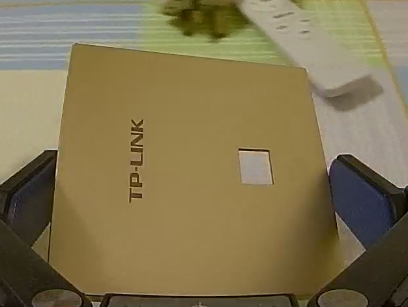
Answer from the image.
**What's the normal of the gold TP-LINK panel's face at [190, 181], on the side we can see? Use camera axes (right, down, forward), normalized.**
x=0.23, y=-0.44, z=-0.87

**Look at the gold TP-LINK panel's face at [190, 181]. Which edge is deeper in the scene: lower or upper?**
the upper edge

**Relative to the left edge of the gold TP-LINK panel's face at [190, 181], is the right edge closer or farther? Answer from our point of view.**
farther

